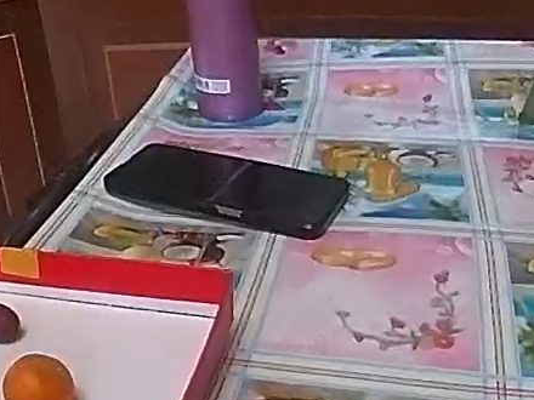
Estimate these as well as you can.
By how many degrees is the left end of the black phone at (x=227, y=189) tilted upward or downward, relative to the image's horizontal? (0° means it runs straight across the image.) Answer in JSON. {"direction": "up", "degrees": 11}
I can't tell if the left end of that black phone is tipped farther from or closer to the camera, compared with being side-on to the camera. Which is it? farther
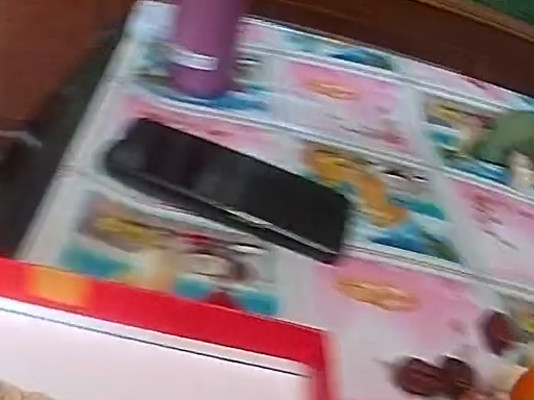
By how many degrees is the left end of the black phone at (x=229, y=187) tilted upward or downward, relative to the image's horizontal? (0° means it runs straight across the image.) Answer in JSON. {"direction": "up", "degrees": 22}
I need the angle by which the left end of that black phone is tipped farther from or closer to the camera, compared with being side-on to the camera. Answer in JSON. {"direction": "farther", "degrees": 5}
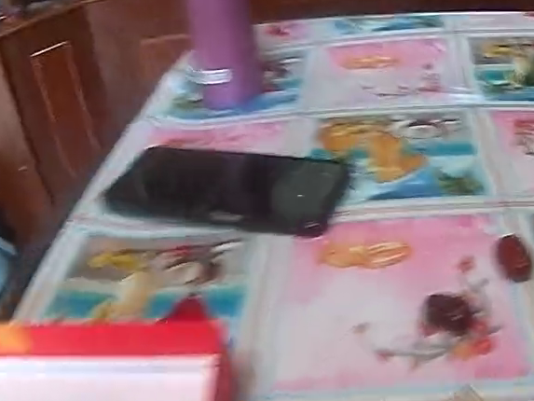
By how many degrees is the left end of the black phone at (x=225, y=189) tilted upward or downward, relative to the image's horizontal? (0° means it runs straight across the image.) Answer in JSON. {"direction": "up", "degrees": 5}
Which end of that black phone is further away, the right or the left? the left end
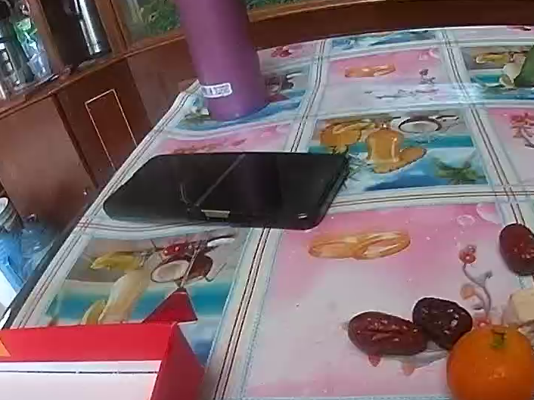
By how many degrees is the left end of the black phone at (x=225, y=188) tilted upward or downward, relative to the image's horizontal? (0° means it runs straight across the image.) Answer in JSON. {"direction": "none", "degrees": 0}
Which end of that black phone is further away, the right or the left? the left end
